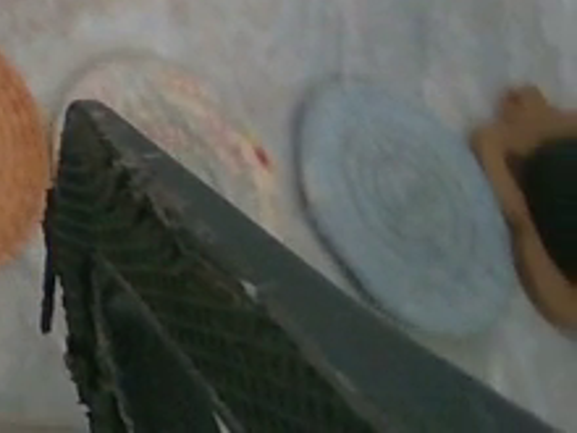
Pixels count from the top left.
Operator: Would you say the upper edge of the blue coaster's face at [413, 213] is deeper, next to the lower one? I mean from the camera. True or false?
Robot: true
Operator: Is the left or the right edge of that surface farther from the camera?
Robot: the right edge
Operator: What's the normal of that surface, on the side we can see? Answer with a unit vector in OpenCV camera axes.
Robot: (0.64, -0.27, -0.72)
